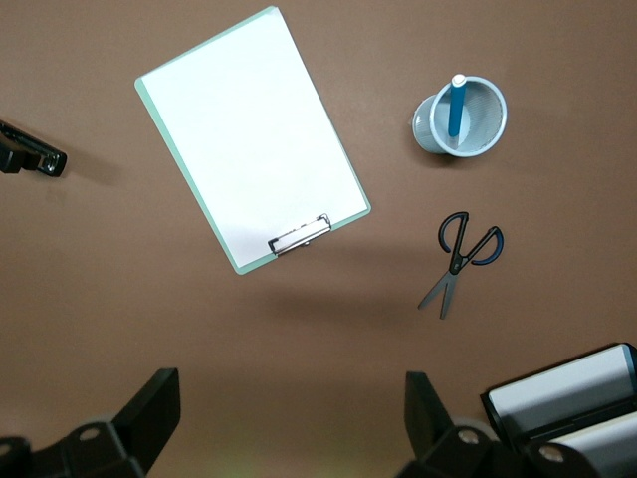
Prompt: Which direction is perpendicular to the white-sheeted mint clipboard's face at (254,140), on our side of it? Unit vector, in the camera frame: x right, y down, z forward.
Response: (-0.02, 0.17, -0.99)

